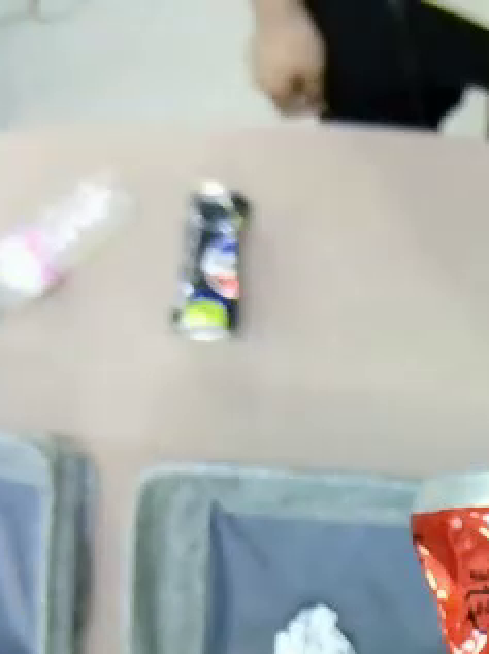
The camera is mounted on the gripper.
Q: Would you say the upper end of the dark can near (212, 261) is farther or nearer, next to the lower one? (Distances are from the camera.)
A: Farther.
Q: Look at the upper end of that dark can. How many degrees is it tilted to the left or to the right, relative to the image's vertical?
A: 7° right.
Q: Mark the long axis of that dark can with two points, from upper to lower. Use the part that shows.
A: (223, 183) and (204, 340)
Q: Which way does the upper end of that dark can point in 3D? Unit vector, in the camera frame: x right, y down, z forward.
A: [0.06, -0.97, 0.21]
